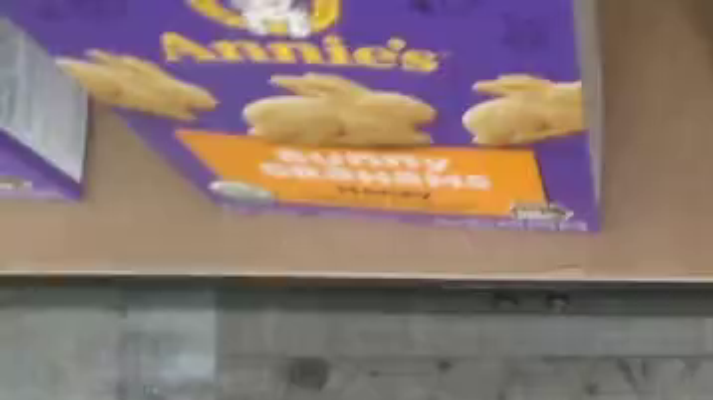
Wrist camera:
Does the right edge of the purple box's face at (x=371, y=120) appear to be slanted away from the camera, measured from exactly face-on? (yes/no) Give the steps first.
Normal (right, down, forward): (-0.09, 0.95, -0.30)
Result: no

